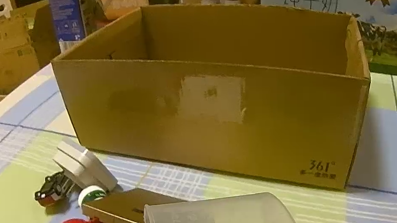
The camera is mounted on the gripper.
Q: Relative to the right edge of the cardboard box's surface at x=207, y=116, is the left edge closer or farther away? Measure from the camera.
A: Farther away.
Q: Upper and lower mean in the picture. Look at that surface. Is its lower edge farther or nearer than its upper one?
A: Farther.
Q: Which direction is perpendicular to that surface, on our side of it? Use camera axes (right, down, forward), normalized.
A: [-0.34, 0.54, -0.77]
